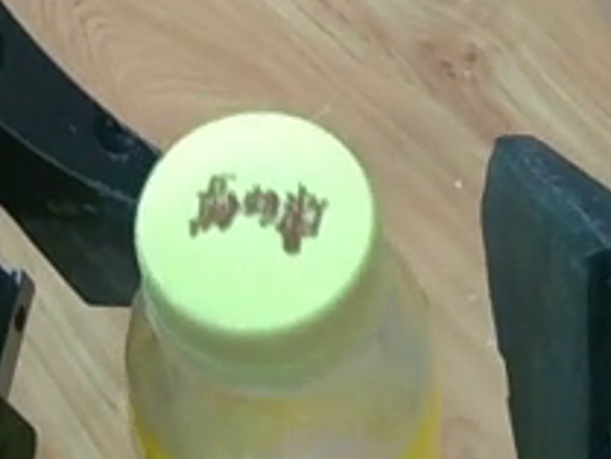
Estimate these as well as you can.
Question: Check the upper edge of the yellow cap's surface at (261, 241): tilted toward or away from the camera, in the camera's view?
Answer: away

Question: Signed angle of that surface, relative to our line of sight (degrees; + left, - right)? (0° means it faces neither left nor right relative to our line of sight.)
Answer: 8

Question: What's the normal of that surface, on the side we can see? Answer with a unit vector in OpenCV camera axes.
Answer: (-0.10, -0.39, -0.91)

